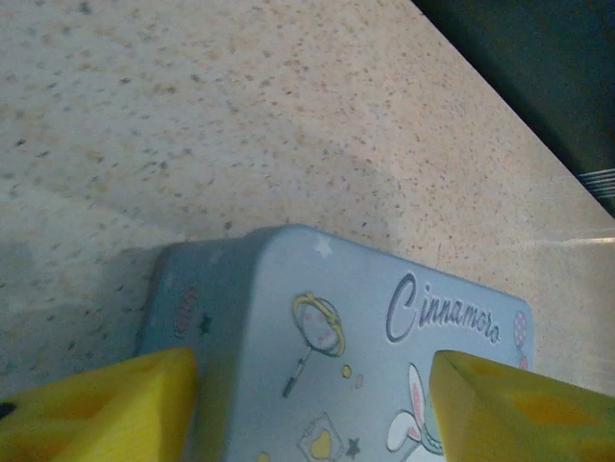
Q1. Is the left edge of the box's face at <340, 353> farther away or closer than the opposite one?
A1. closer

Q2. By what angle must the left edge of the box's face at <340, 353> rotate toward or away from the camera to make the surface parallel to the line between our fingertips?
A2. turn it away from the camera by 41 degrees

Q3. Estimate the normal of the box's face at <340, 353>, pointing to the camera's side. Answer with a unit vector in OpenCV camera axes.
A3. (0.63, -0.09, -0.77)

